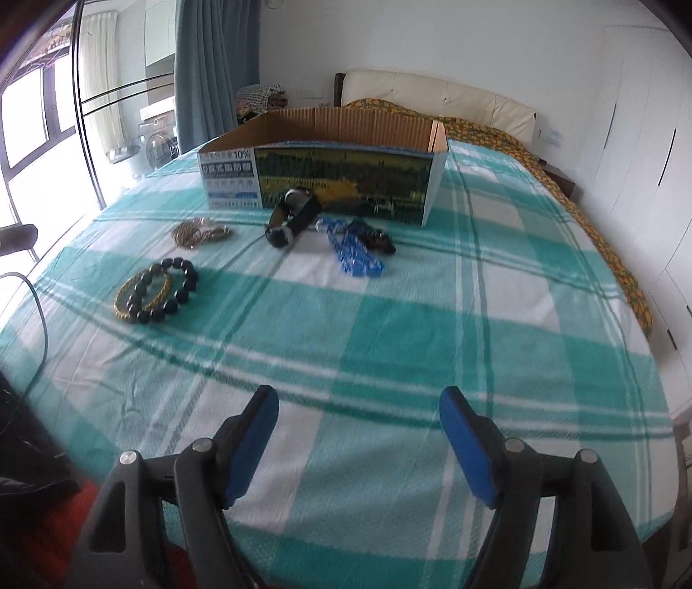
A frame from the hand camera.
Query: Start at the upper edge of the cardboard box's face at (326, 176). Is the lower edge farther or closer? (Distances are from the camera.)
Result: Farther.
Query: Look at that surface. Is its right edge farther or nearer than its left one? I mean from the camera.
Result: Nearer.
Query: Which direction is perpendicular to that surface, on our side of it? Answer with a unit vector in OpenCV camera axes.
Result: x=-0.22, y=0.71, z=-0.67
